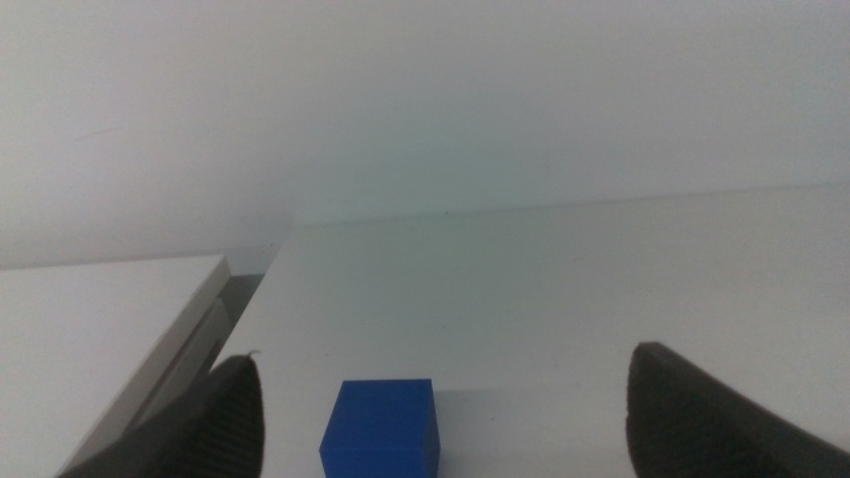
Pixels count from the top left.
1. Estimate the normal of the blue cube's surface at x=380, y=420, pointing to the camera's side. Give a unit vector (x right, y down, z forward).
x=-0.11, y=-0.87, z=-0.48
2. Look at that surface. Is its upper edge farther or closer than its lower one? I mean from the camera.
Farther.
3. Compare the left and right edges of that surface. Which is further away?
Left.
